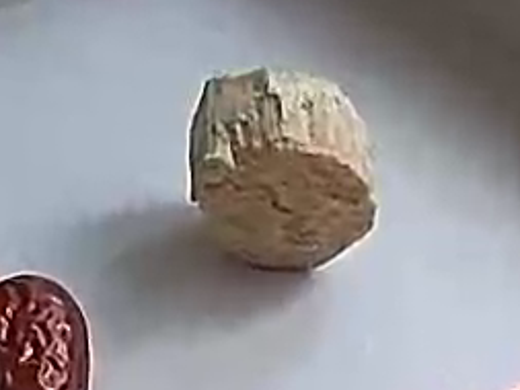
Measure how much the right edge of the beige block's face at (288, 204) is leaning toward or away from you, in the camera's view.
0 degrees
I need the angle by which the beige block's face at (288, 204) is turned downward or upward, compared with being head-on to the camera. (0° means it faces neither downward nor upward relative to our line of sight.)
39 degrees downward
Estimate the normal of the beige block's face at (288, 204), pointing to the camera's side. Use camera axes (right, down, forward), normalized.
(-0.02, 0.62, -0.79)
